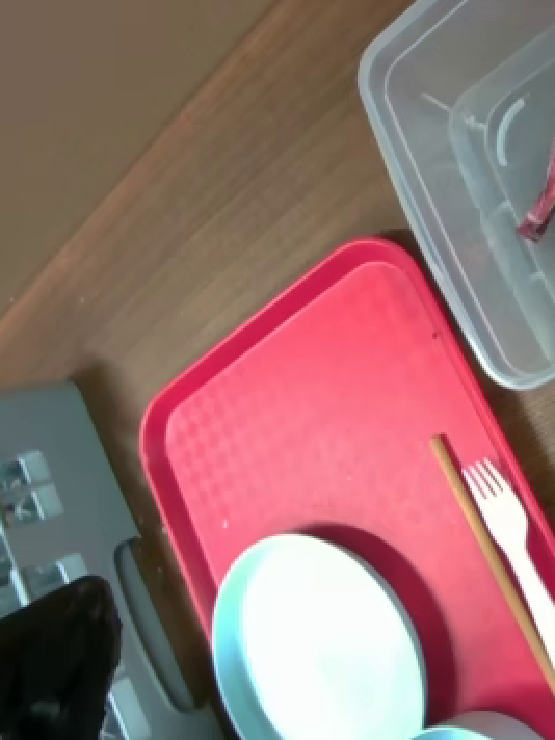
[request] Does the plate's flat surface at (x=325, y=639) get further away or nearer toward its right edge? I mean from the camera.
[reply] nearer
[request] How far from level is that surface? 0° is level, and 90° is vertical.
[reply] 0 deg
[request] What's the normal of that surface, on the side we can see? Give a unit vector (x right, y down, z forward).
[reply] (-0.68, 0.02, -0.73)
